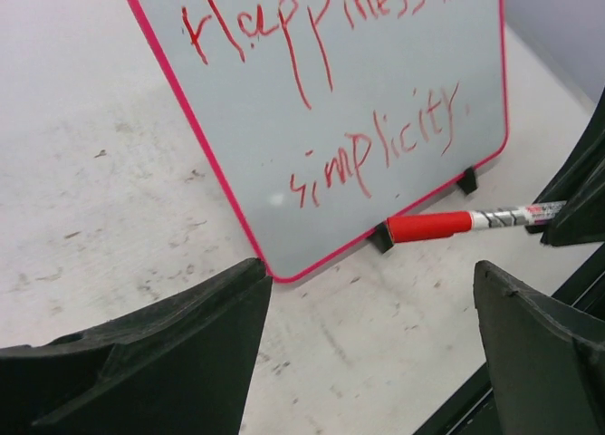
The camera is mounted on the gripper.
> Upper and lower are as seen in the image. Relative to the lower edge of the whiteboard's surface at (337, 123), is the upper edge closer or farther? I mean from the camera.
Closer
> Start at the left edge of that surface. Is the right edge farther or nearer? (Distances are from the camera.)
Farther
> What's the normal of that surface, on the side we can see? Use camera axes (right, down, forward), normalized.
(0.43, 0.34, -0.84)
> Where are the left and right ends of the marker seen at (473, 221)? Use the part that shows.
(387, 231) and (566, 210)
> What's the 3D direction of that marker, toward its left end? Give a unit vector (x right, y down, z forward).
(-0.99, 0.10, -0.09)
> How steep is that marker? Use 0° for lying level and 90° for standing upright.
3 degrees
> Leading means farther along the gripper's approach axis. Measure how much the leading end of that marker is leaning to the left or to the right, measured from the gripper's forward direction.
74 degrees to the right
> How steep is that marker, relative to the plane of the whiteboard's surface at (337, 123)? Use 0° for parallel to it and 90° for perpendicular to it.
19 degrees
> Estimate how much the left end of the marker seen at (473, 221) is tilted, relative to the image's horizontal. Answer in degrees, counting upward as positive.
-7
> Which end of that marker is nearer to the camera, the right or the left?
The left end
